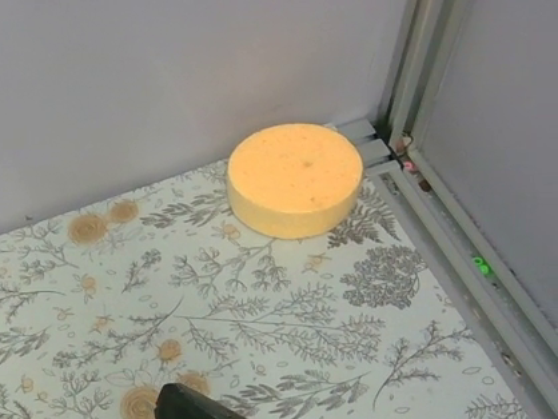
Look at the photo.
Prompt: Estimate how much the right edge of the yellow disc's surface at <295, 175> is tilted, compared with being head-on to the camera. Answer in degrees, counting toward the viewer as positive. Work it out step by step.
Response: Normal (right, down, forward): [0.04, -0.61, -0.79]
Result: -4

